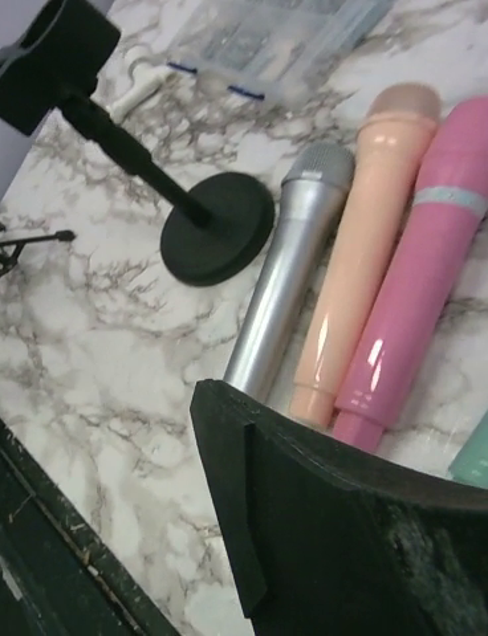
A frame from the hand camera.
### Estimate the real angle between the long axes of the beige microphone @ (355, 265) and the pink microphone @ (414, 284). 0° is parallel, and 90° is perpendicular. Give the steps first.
Ends: upper (410, 84); lower (306, 424)
Axis, lower to upper (right, down, forward): [0.29, -0.93, 0.21]
Other ends: upper (480, 95); lower (358, 447)
Other axis, lower to upper: [0.32, -0.93, 0.17]
Result: 3°

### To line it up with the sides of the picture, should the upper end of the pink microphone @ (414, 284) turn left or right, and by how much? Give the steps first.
Ends: upper (480, 95); lower (358, 447)
Result: turn it 19° left

